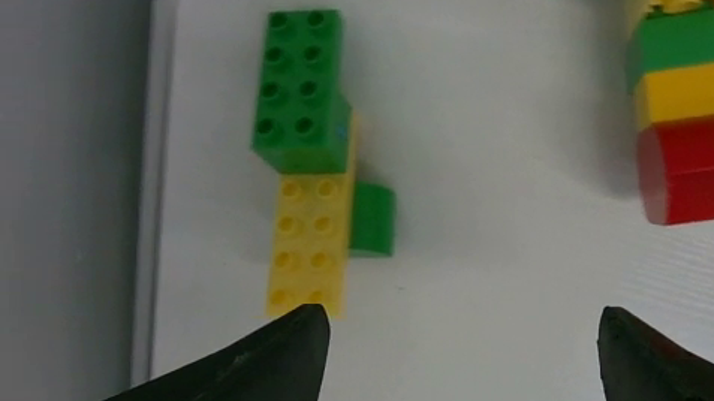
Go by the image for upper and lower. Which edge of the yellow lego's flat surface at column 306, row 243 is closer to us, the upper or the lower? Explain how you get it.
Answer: Normal (right, down, forward): (-0.21, -0.34, -0.92)
Result: The lower edge
